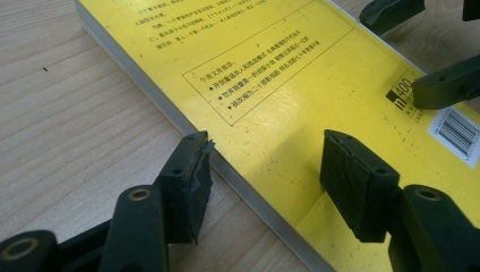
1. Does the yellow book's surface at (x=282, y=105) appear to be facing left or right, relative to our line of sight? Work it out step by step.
Normal (right, down, forward): (0.22, -0.45, -0.86)
Result: right
